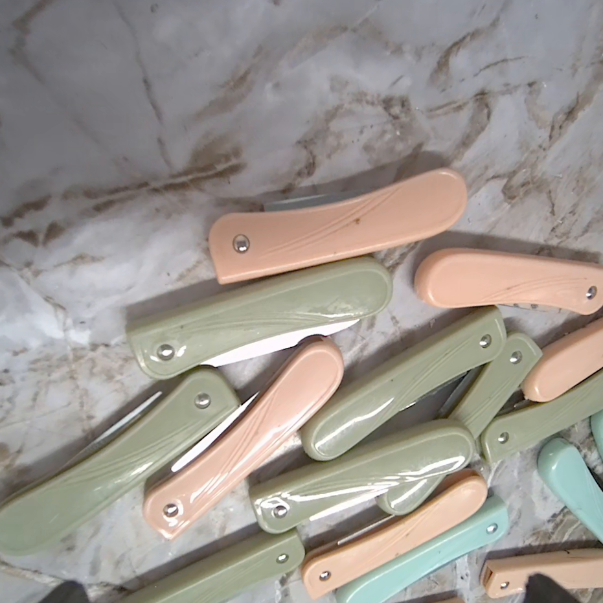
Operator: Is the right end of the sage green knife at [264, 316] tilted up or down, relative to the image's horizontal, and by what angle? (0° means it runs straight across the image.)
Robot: up by 16°
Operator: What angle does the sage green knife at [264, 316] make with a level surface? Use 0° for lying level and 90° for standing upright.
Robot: 1°
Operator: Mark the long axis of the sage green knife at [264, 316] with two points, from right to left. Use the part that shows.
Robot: [390, 279] and [132, 355]
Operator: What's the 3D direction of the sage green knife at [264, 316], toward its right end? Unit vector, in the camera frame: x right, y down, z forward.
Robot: [0.95, -0.26, 0.19]
